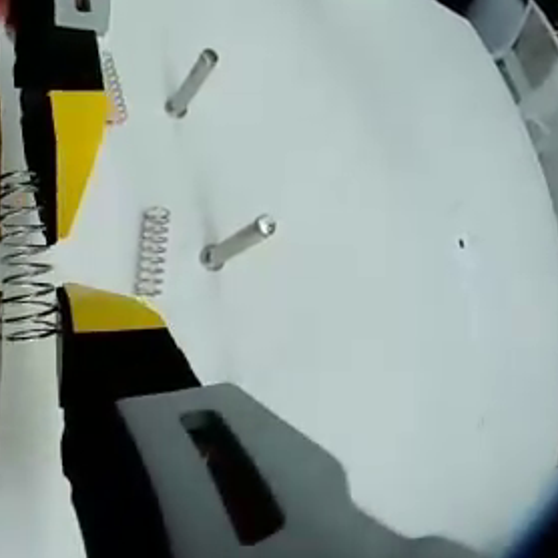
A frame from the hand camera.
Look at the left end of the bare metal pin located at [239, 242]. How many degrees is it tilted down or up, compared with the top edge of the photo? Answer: down by 31 degrees
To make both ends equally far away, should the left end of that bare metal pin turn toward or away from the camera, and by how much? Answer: turn it toward the camera by 52 degrees
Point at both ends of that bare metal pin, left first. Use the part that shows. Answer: [202, 263] and [275, 220]
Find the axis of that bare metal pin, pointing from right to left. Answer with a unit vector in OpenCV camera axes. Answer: (-0.62, 0.23, 0.75)
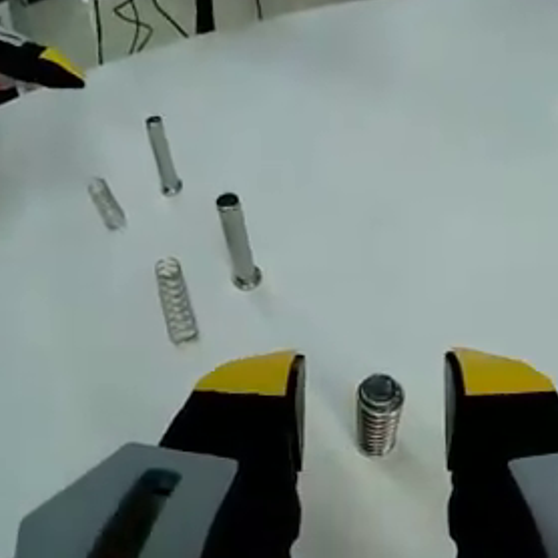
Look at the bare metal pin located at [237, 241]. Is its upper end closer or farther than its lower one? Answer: closer
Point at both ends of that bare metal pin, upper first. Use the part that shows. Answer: [226, 193] and [250, 289]
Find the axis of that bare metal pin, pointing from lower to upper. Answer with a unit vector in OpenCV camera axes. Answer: (-0.11, -0.64, -0.76)
